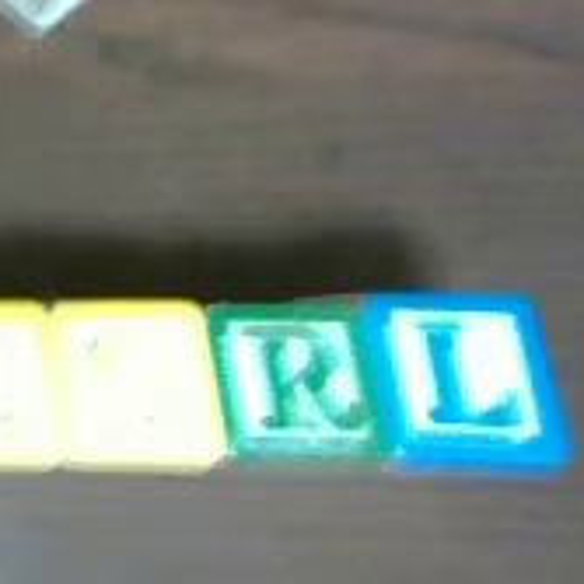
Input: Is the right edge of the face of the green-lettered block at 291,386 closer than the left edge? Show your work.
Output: Normal (right, down, forward): (0.46, -0.11, -0.88)
Result: no
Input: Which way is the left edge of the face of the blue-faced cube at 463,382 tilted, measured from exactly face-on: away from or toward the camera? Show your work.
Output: Normal (right, down, forward): (0.46, -0.08, -0.88)
Result: toward
